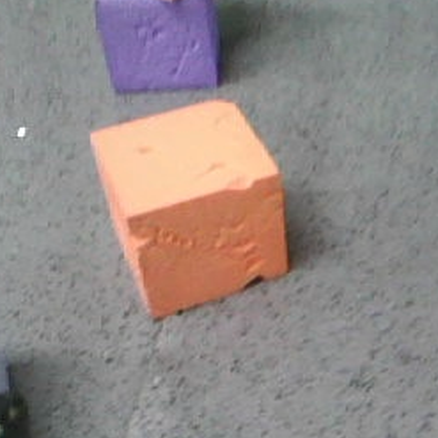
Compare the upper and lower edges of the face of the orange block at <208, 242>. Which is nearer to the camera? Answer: The upper edge
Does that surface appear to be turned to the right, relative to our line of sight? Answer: Yep
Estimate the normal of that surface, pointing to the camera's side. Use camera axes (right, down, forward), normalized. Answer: x=0.33, y=0.60, z=-0.72
